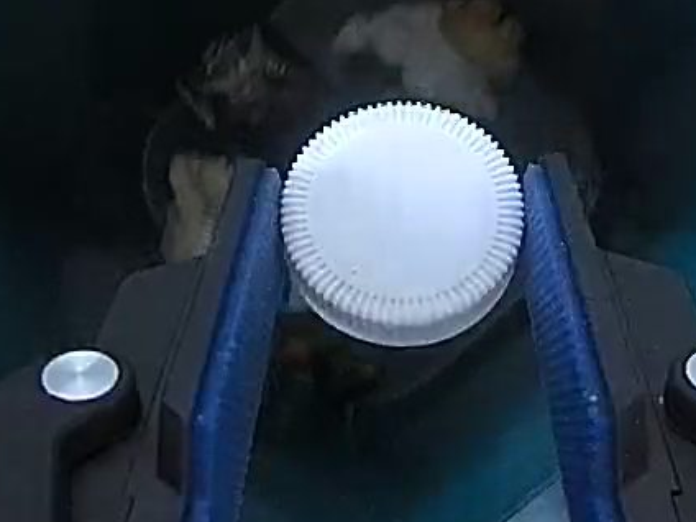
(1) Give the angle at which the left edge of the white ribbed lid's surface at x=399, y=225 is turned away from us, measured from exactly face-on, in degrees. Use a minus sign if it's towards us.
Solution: 1
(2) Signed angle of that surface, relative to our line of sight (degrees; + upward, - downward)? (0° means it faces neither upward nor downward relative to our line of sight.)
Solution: 17
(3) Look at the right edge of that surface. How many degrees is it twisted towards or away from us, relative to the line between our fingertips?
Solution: 1° towards
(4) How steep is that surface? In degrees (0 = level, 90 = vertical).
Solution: 14°
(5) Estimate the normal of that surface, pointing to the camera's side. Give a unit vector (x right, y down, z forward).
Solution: x=-0.06, y=-0.26, z=-0.96
